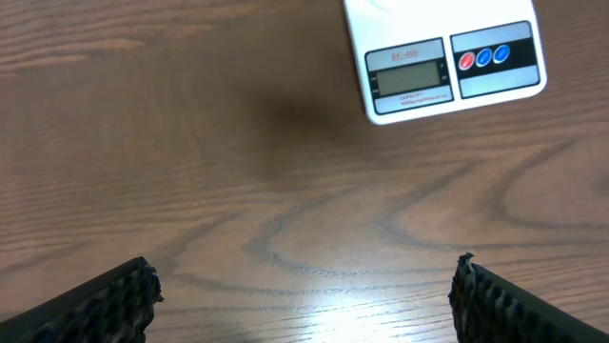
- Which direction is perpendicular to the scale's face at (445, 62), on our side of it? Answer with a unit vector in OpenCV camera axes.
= [-0.06, 0.01, -1.00]
